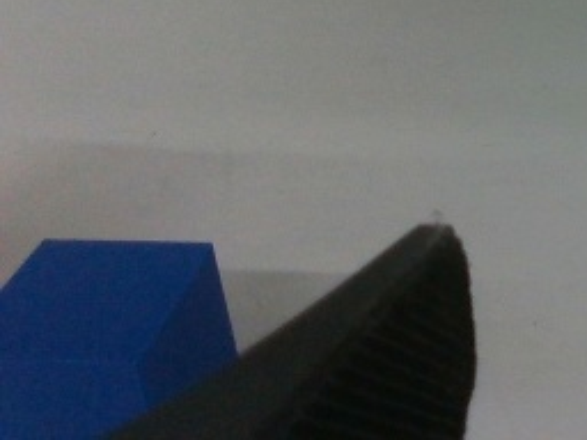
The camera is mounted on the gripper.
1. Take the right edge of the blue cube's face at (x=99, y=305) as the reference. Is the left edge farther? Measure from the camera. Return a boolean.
True
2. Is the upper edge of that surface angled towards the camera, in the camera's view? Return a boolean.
False
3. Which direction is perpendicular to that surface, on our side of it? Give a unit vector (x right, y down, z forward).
[-0.12, -0.81, -0.58]
